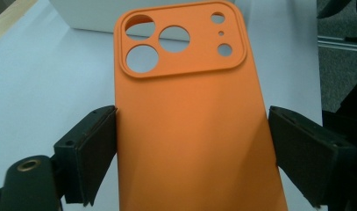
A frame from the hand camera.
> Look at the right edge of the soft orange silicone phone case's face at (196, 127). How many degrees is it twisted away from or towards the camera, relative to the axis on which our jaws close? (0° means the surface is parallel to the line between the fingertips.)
1° towards
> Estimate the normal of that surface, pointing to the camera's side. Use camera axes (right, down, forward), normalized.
(0.02, -0.24, -0.97)
